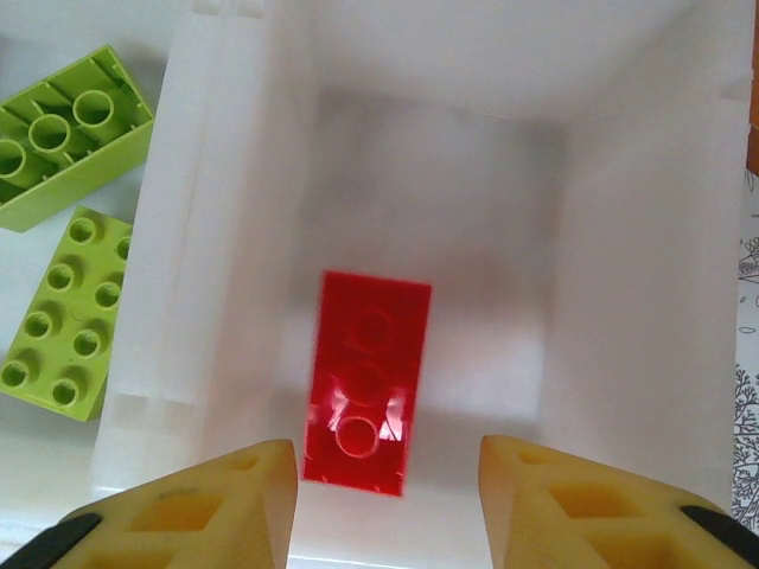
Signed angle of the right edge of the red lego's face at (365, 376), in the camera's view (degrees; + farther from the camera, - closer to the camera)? -2
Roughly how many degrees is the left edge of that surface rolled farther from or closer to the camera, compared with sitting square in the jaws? 0 degrees
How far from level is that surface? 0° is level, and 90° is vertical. 4 degrees
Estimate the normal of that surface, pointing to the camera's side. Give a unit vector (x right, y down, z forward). [0.00, -0.13, -0.99]
